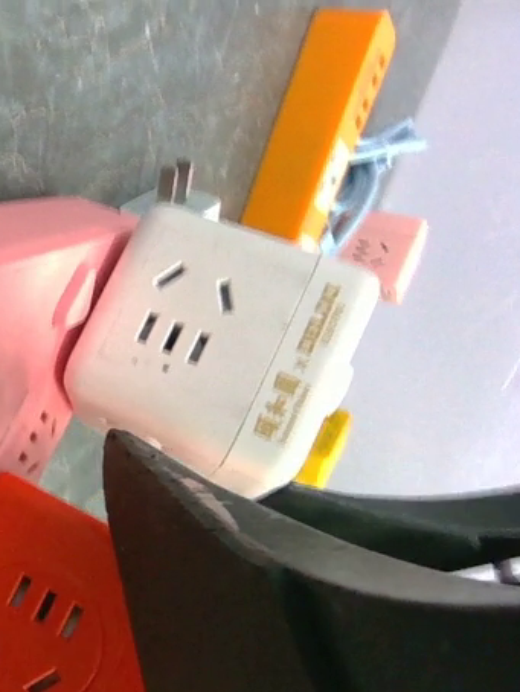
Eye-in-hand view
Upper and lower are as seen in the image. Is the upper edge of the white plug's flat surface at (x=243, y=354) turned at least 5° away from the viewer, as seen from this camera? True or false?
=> True
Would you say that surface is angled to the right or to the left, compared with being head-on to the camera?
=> Right
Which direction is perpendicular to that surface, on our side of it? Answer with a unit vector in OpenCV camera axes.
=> x=0.16, y=-0.26, z=-0.95
